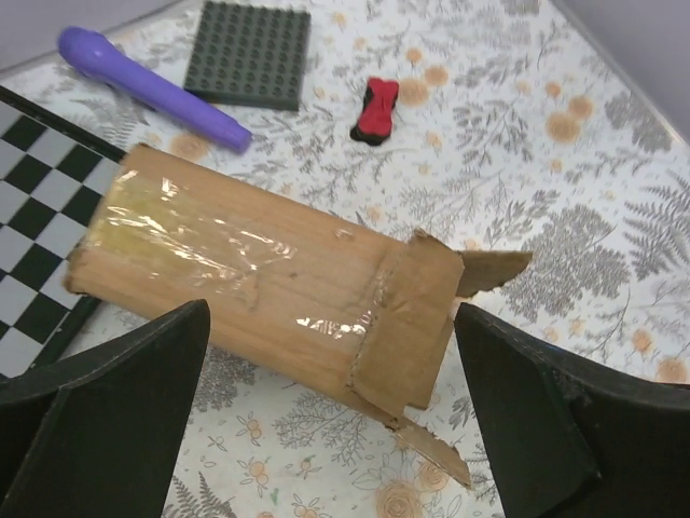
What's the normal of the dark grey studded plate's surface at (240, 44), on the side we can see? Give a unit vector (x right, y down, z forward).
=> (0.08, -0.30, -0.95)
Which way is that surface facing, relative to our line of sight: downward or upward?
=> up
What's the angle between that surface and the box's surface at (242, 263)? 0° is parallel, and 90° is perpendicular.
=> 2 deg
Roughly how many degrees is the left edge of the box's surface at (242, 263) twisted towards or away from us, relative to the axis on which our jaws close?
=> towards by 2 deg
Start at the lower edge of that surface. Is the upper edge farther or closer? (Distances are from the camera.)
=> farther
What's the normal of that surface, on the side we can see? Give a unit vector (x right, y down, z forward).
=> (0.05, -0.30, -0.95)
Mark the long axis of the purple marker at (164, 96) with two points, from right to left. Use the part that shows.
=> (249, 145) and (60, 35)
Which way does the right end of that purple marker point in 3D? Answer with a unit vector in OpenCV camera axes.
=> (0.86, 0.51, -0.03)
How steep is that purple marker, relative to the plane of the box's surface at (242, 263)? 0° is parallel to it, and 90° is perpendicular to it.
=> 4 deg
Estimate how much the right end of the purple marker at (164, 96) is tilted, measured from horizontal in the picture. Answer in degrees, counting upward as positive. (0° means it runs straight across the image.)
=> -30
